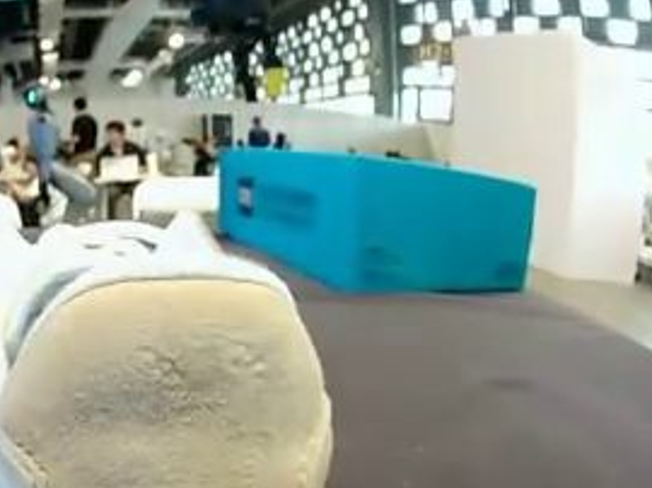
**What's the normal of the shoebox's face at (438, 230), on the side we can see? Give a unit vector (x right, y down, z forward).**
(0.52, 0.22, -0.83)

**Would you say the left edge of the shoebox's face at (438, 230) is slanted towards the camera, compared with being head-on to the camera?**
Yes.

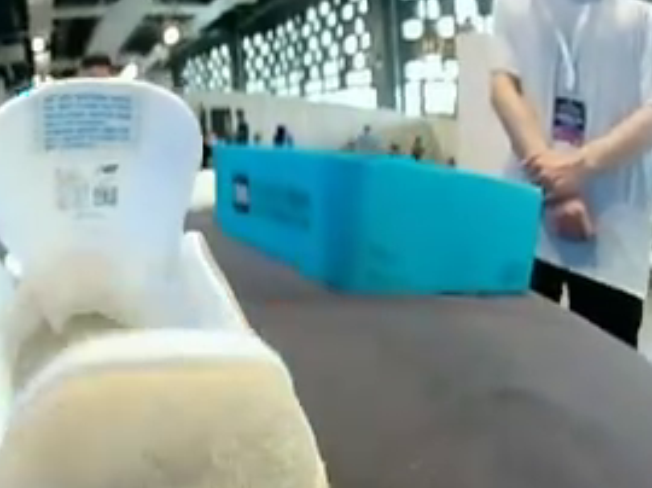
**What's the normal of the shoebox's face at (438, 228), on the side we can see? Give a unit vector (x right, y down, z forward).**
(0.51, 0.22, -0.83)

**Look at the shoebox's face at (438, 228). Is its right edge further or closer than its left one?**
Further.

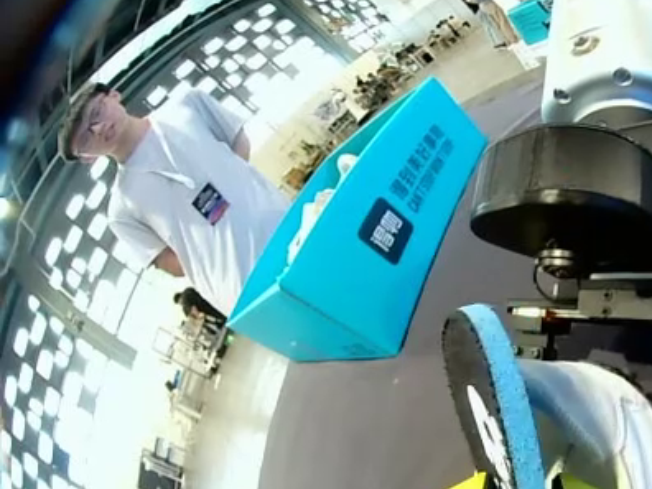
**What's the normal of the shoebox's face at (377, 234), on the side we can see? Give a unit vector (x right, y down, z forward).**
(0.43, -0.26, -0.87)

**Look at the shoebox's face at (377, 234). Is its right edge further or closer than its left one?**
Further.

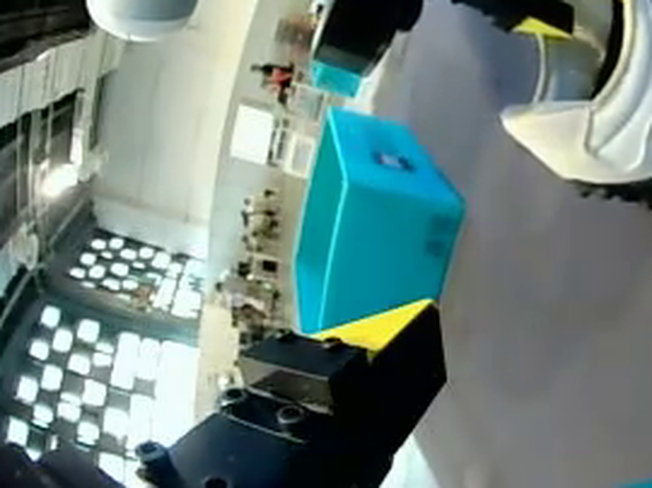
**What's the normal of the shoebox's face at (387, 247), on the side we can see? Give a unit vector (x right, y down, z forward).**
(0.07, 0.41, -0.91)

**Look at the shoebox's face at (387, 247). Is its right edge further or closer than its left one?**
Further.

